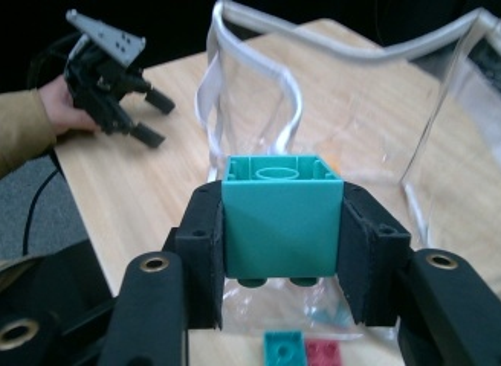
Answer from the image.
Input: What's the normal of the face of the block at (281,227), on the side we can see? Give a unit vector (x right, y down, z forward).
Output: x=0.01, y=0.24, z=-0.97
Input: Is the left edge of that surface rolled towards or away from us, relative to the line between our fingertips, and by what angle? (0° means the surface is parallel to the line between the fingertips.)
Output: 0°.
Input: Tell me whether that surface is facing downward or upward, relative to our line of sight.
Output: Downward.
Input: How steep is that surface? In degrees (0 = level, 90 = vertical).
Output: 54°.
